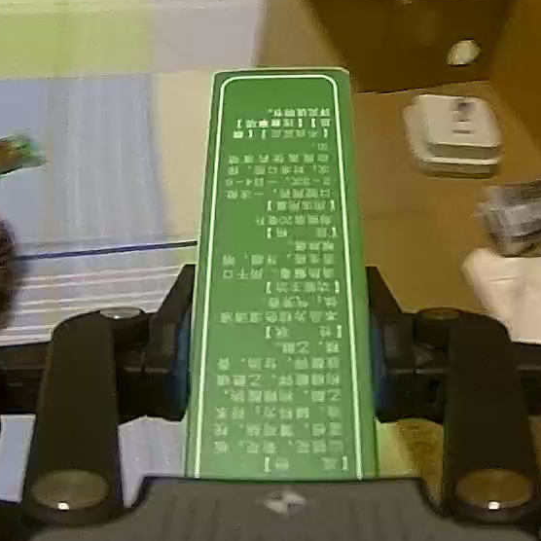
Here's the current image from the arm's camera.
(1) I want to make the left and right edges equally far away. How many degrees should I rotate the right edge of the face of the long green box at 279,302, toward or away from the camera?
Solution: Turn it away from the camera by 2°.
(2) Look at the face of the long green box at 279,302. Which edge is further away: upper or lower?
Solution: Upper.
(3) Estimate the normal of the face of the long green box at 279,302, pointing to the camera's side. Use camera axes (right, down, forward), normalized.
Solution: x=-0.04, y=-0.52, z=-0.85
